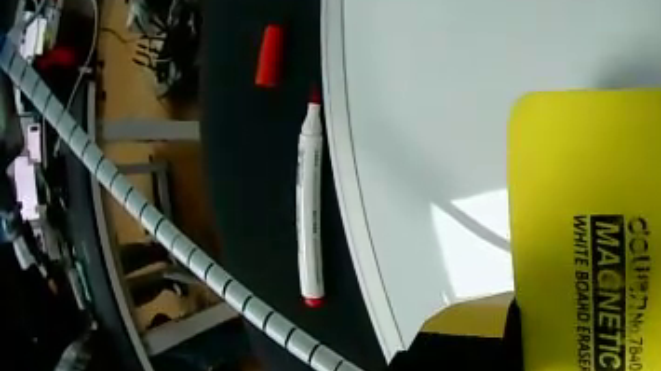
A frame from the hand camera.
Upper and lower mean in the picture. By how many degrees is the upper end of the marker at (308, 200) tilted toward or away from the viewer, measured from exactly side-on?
15° toward the viewer.
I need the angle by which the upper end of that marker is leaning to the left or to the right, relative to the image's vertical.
0°.
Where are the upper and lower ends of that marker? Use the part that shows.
(315, 93) and (314, 306)
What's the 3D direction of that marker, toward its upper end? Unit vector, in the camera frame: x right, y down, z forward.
x=0.06, y=-0.98, z=-0.20
